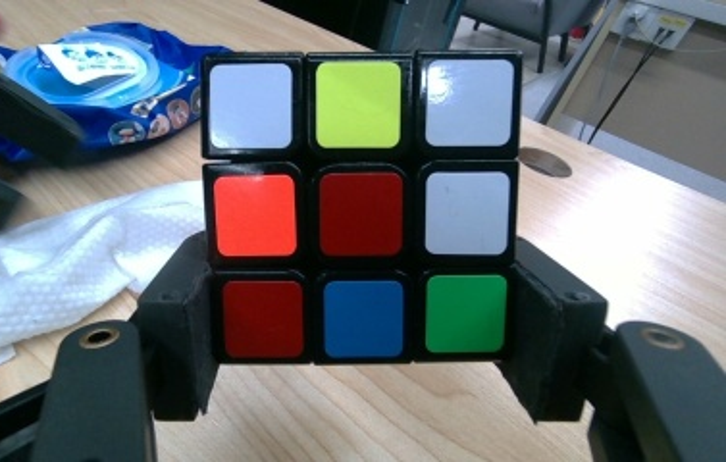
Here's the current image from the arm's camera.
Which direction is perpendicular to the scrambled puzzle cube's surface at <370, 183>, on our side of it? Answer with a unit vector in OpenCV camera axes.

x=0.09, y=0.11, z=-0.99

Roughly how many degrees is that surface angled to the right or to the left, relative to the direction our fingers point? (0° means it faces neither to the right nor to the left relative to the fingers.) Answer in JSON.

{"direction": "left", "degrees": 1}

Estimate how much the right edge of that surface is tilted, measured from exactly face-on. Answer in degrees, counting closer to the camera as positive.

-6

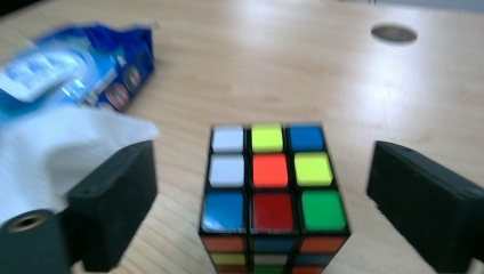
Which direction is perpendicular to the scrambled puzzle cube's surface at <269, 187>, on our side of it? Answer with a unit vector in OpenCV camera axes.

x=-0.06, y=-0.67, z=-0.74

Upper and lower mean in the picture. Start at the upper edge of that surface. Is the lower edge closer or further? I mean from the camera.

closer

